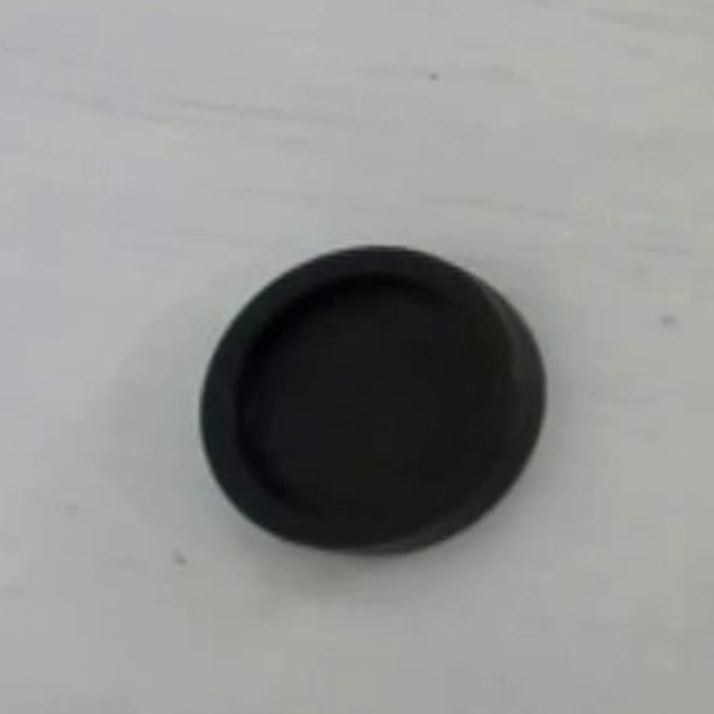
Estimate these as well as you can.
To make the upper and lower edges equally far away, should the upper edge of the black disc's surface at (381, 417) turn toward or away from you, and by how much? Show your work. Normal (right, down, forward): x=-0.44, y=-0.21, z=-0.87
Result: Turn it 11 degrees toward me.
